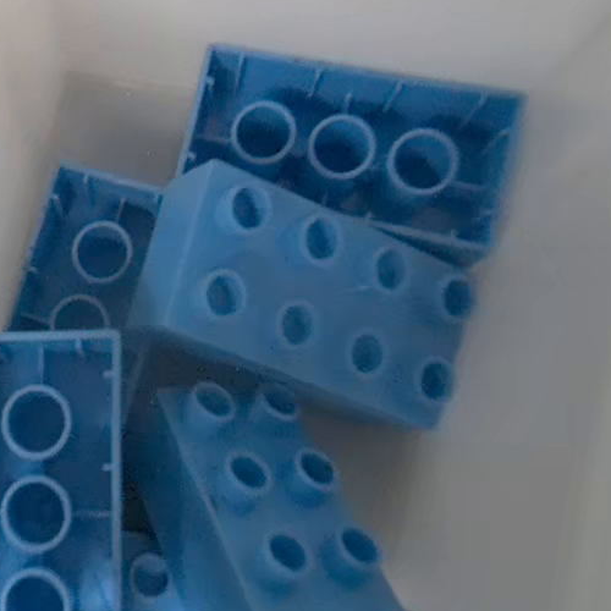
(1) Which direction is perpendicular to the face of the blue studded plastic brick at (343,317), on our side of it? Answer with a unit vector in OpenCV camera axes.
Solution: (0.52, -0.04, -0.85)
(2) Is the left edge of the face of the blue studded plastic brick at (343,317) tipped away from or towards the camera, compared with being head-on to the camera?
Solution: towards the camera
